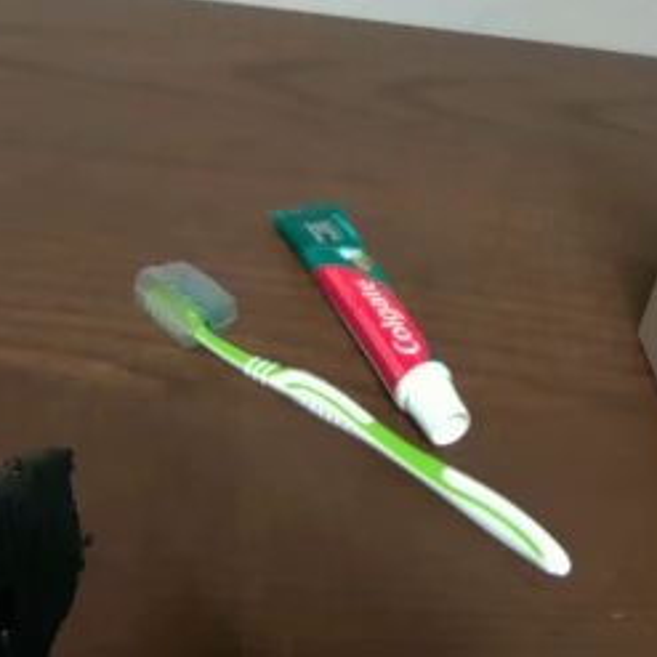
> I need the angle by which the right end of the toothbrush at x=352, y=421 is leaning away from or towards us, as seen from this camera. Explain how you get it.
Ends: right x=573, y=563; left x=135, y=280
Axis, left to right (right, down, forward): (0.77, 0.48, -0.42)
Result: Towards by 22 deg.
